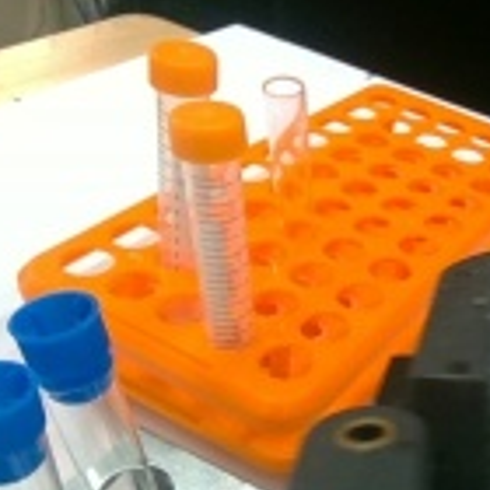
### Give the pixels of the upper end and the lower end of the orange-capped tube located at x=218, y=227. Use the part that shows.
x=205, y=102 and x=231, y=348

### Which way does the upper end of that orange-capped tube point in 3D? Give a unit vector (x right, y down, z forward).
x=-0.06, y=-0.82, z=-0.57

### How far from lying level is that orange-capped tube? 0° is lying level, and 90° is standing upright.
88°

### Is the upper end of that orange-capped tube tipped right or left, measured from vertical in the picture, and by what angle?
6° left

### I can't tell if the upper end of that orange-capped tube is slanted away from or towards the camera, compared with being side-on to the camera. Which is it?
towards the camera

